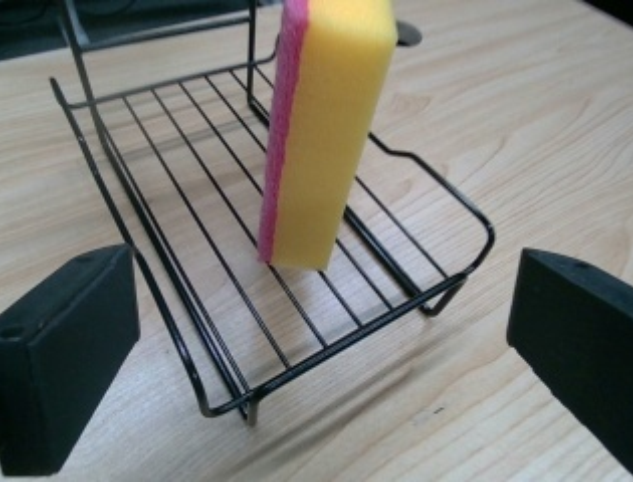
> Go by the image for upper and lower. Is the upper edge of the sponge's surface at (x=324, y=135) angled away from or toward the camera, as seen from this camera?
toward the camera
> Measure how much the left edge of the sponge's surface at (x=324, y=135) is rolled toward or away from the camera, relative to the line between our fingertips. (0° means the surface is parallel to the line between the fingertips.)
2 deg away from the camera
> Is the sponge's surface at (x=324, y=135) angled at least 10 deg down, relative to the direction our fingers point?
yes
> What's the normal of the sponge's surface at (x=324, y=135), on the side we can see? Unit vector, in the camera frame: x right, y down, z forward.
x=0.01, y=0.78, z=-0.63
